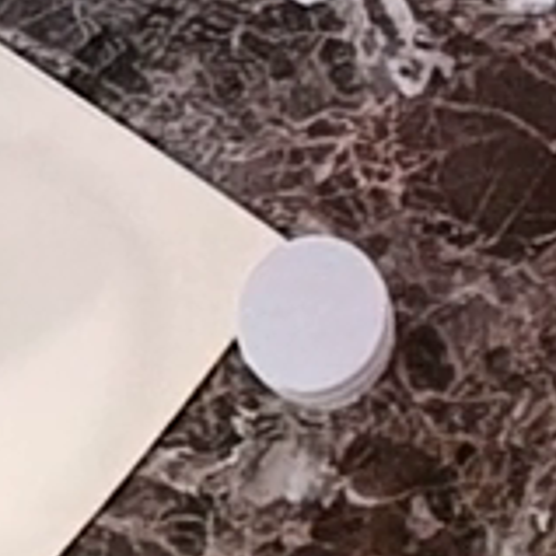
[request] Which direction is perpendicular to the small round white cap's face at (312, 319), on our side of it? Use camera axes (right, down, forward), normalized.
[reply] [-0.21, -0.21, -0.95]
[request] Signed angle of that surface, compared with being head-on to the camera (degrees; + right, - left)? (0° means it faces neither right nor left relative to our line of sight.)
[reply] -11
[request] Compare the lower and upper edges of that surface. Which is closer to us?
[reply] the lower edge
